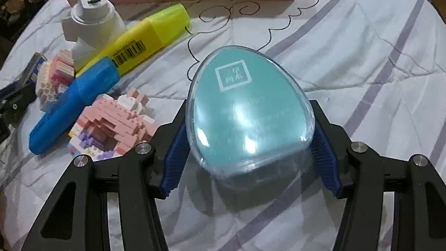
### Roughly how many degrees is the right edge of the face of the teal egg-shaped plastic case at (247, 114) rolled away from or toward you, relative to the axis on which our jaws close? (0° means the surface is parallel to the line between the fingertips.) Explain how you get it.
Normal (right, down, forward): (-0.13, -0.48, -0.87)
Line between the fingertips: (0.99, 0.02, -0.11)
Result: Toward by 3 deg.

